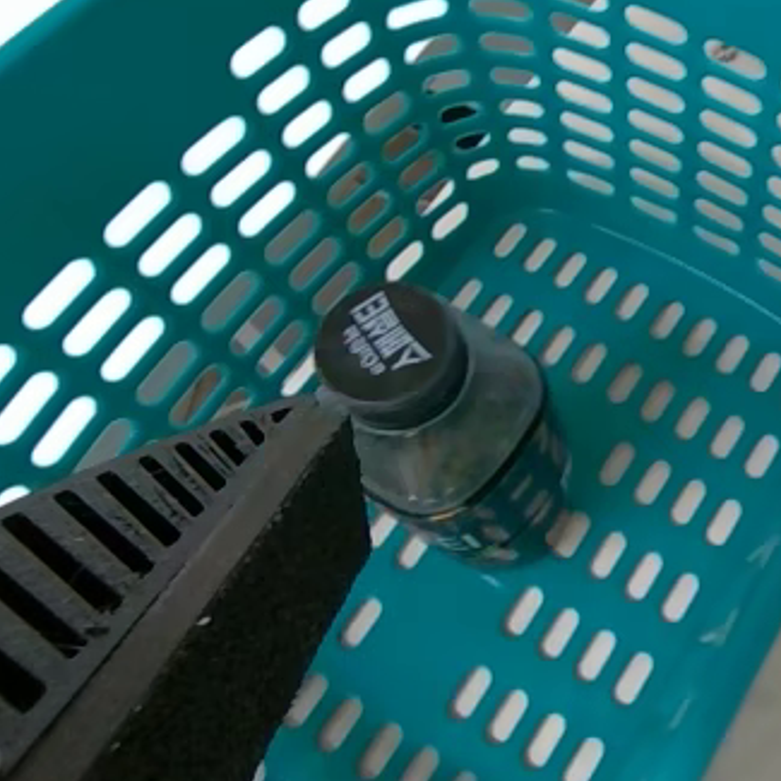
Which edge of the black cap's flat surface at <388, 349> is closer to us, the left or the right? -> Right
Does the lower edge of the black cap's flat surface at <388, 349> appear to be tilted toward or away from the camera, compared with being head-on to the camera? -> Toward
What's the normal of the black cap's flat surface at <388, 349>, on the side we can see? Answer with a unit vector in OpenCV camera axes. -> x=-0.29, y=-0.39, z=-0.88
